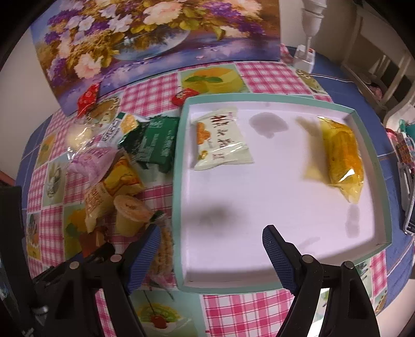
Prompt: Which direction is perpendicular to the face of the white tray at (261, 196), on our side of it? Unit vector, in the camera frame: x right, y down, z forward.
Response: [-0.11, -0.41, -0.91]

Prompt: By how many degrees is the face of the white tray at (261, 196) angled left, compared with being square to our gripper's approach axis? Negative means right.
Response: 7

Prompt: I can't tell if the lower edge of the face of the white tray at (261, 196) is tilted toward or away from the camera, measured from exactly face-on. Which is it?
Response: Toward.

